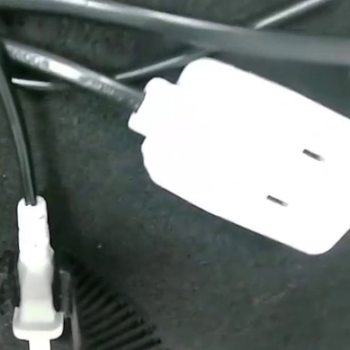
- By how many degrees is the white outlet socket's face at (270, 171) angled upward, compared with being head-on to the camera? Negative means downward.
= -23
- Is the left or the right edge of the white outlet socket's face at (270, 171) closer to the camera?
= Left
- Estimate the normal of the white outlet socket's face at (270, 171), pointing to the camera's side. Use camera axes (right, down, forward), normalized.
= (0.17, 0.37, -0.91)
